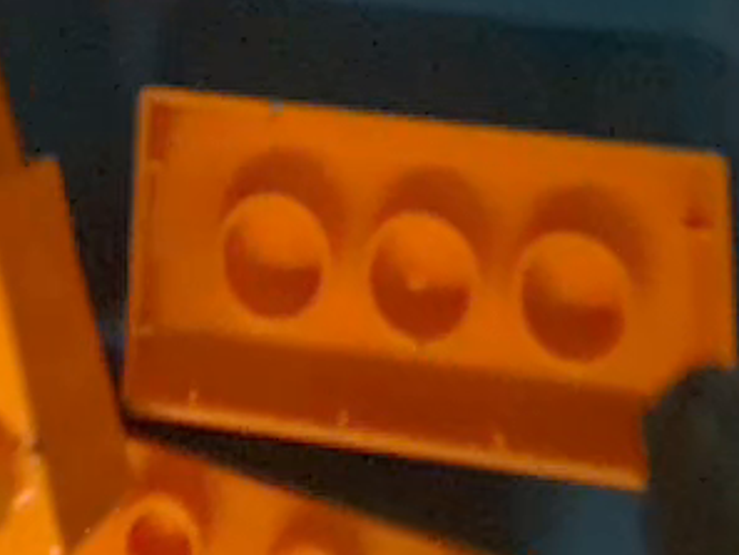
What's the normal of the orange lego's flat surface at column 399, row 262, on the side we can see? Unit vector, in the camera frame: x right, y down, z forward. [0.05, 0.12, -0.99]
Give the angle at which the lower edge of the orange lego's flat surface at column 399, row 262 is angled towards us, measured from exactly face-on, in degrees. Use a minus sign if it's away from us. -6
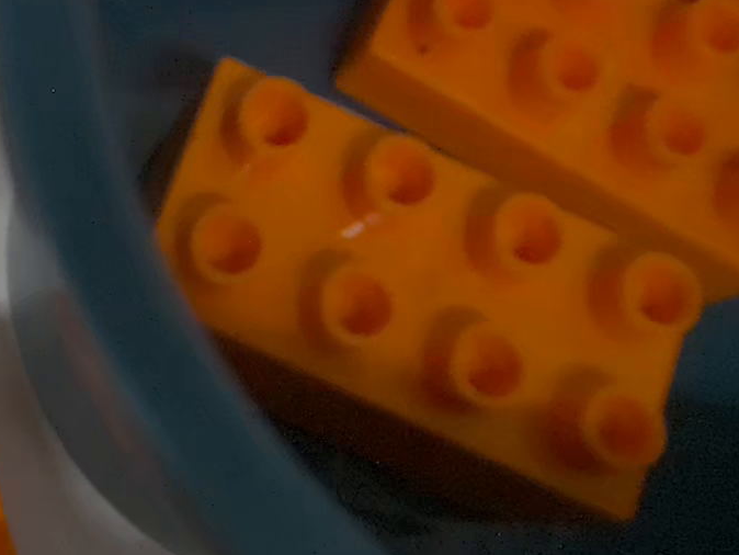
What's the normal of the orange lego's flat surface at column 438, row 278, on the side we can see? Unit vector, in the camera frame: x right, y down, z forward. [0.51, -0.23, -0.83]
